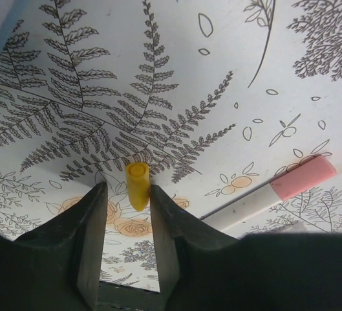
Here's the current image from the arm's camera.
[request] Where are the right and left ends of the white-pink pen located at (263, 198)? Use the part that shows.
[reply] (331, 164) and (206, 227)
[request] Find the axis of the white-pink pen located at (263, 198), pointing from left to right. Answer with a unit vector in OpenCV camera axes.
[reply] [0.70, -0.55, -0.45]
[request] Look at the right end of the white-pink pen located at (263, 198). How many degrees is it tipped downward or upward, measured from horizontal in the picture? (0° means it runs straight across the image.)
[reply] 27 deg upward
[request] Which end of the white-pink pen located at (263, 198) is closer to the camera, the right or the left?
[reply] The right end
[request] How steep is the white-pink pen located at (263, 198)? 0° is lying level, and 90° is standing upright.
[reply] 0 deg
